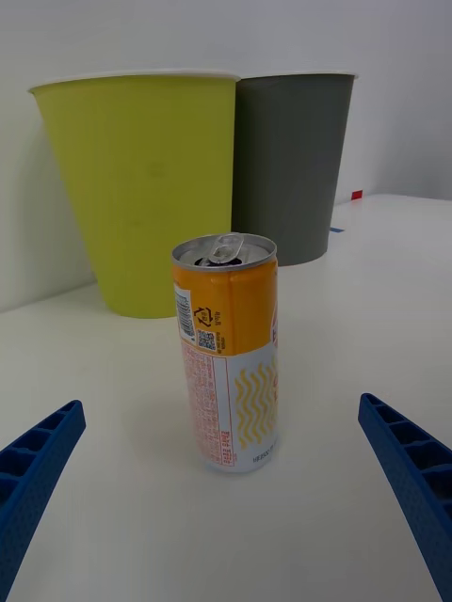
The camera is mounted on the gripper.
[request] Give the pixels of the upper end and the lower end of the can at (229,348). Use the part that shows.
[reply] (224,233) and (235,472)
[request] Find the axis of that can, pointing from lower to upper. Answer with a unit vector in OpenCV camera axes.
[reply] [-0.05, -0.90, -0.43]
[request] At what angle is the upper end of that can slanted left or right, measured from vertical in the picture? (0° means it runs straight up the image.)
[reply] 3° left.
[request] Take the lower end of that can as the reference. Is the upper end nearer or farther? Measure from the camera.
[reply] Nearer.
